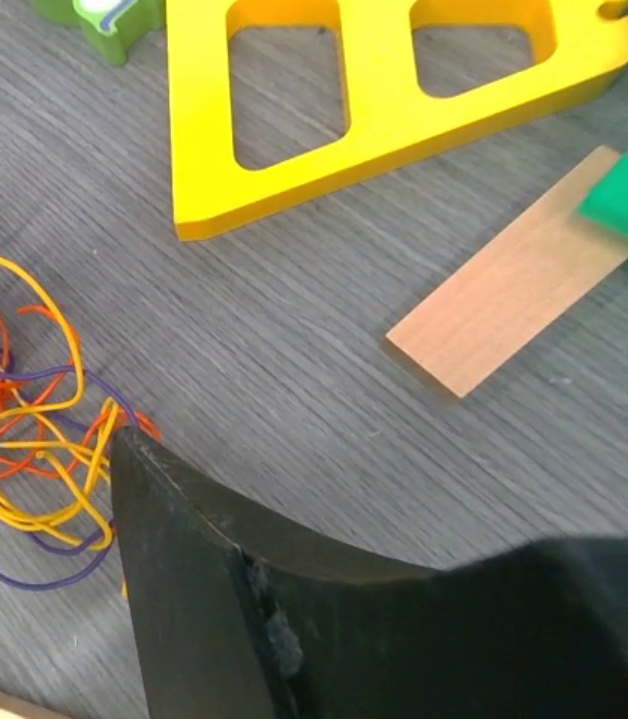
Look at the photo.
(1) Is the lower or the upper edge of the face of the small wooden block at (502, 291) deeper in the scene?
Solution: the upper edge
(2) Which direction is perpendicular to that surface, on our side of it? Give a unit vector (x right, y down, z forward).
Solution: x=0.06, y=-0.23, z=-0.97
